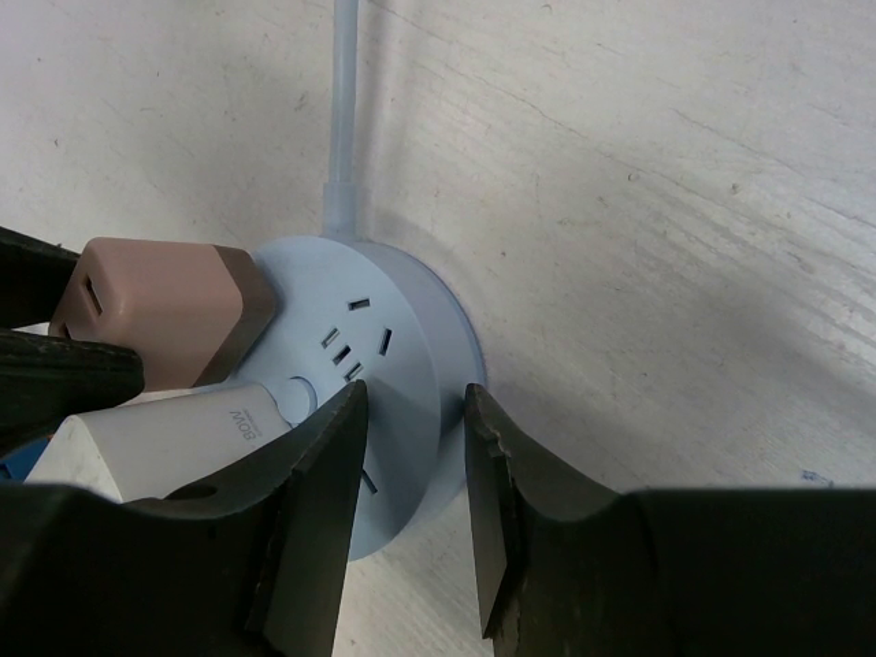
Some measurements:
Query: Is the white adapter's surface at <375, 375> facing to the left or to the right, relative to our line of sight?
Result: left
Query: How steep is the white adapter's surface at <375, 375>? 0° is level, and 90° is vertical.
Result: 2 degrees
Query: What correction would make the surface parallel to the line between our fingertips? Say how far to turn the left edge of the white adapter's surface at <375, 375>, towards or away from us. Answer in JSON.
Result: {"turn": "towards", "degrees": 27}
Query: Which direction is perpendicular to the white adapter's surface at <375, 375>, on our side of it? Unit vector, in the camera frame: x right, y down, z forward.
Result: [-0.46, 0.02, -0.89]
